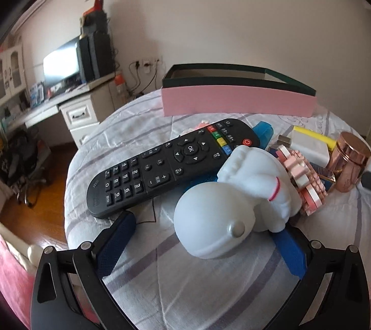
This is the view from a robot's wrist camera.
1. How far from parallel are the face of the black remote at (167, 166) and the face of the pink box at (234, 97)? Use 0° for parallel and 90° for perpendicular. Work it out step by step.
Normal (right, down, forward): (-0.19, -0.59, -0.79)
Other normal: (0.01, 0.59, -0.81)
Result: 73°.
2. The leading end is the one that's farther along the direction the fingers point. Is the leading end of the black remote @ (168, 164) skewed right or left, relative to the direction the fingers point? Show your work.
Ends: right (253, 126); left (86, 205)
Axis, left to right (right, down, forward): (0.90, -0.42, 0.10)
Fingers: (0.08, -0.25, 0.96)
Result: Right.
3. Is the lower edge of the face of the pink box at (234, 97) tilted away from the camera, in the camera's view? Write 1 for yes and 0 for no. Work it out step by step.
Normal (right, down, forward): (0.01, 0.59, -0.81)
Result: 1
